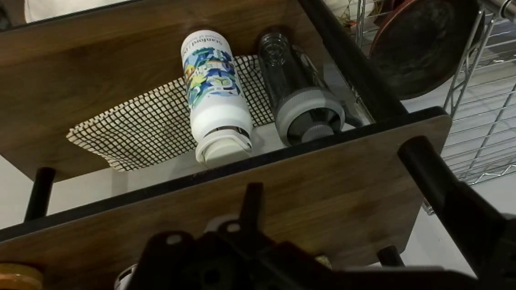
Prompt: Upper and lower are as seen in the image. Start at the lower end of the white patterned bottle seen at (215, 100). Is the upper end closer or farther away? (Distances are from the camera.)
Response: Farther away

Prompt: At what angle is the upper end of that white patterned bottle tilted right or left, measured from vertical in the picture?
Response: Left by 12 degrees

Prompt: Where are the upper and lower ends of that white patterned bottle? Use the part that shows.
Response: (201, 30) and (229, 164)

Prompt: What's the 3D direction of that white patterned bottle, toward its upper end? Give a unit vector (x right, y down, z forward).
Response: x=-0.20, y=-0.73, z=0.66

